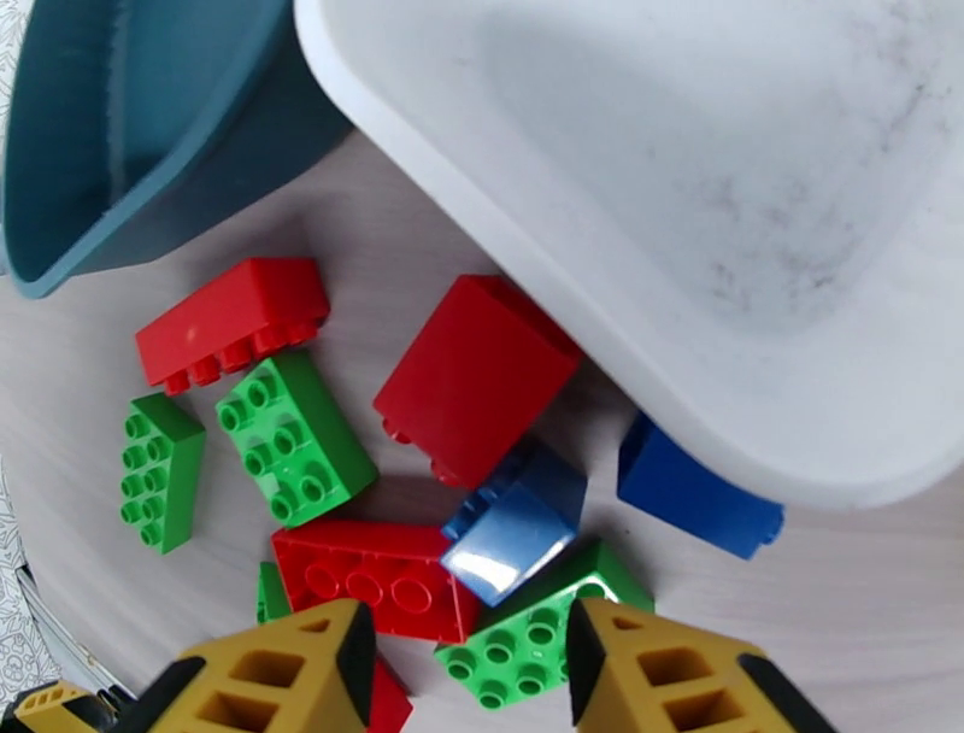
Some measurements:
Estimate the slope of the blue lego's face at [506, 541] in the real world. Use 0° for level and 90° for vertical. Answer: 1°
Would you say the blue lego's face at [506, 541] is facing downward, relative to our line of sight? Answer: yes
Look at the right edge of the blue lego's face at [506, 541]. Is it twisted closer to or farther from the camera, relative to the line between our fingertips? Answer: closer
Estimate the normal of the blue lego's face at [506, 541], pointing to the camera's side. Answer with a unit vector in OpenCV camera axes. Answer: [-0.28, 0.15, -0.95]
